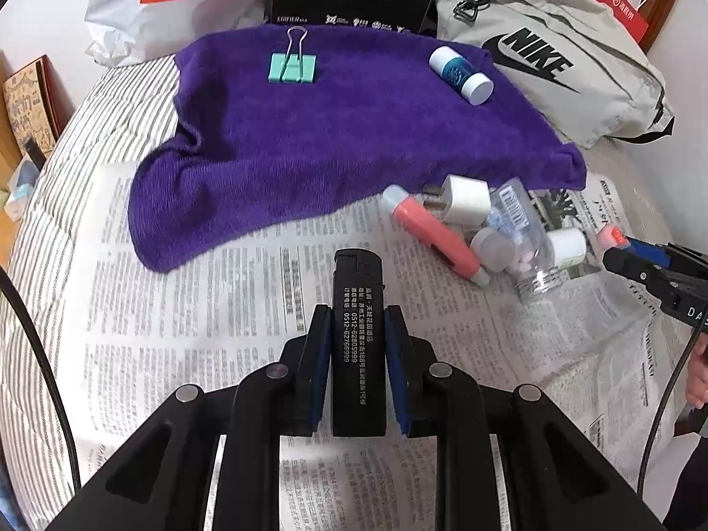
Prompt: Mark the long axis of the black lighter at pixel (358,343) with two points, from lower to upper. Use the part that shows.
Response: (357,437) and (358,248)

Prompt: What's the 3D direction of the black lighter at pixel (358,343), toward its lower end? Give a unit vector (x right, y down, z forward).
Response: (-0.01, 0.90, -0.43)

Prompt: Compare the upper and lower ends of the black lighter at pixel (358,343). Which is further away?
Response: upper

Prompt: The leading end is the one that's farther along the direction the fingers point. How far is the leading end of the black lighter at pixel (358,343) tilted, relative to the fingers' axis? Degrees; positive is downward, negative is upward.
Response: -44

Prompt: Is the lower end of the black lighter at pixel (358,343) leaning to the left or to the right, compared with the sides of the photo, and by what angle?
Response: 0°

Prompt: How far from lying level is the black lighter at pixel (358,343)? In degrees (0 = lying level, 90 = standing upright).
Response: 2°

